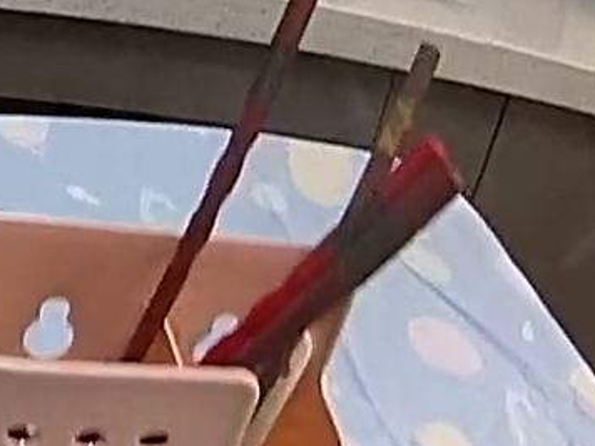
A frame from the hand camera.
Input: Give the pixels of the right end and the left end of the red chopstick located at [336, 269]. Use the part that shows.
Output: [449, 151] and [216, 382]
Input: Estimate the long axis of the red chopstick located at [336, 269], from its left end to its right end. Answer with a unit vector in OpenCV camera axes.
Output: [0.68, -0.67, -0.30]
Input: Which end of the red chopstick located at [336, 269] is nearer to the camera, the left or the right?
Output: right
